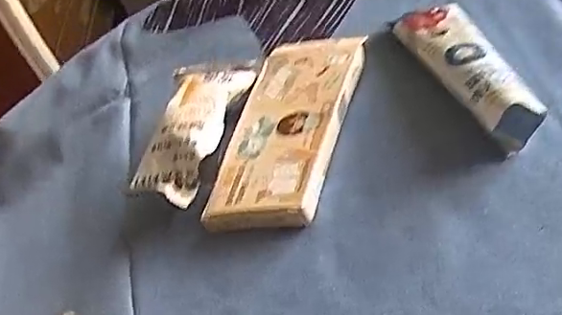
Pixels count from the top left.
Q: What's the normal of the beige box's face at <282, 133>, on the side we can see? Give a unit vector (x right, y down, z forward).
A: [-0.40, -0.60, -0.70]
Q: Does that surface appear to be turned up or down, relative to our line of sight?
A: Up
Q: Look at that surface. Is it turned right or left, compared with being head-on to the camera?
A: Left
